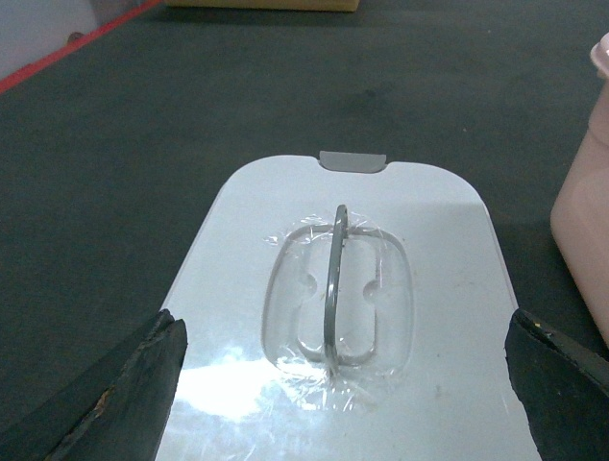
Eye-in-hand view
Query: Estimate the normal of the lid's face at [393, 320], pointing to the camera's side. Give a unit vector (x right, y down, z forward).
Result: (-0.05, -0.73, -0.68)
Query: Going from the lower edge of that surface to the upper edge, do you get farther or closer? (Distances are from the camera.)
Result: Farther
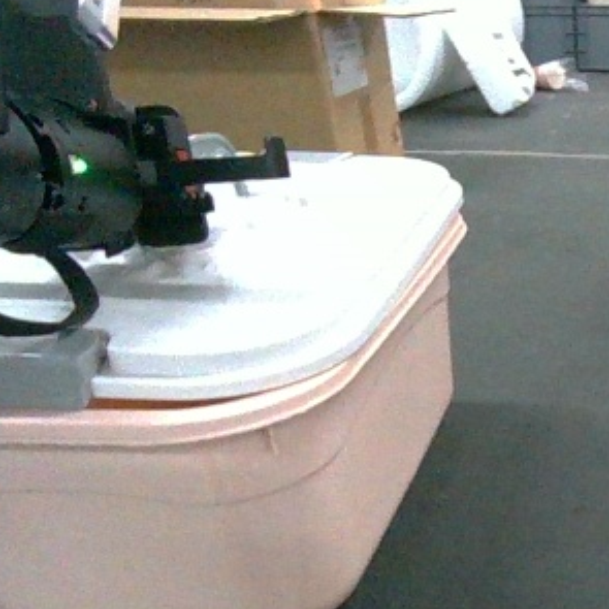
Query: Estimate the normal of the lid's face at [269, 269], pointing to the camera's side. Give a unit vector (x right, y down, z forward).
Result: (-0.14, -0.93, -0.34)
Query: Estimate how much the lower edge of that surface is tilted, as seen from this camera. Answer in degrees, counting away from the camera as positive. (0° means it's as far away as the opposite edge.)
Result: -72
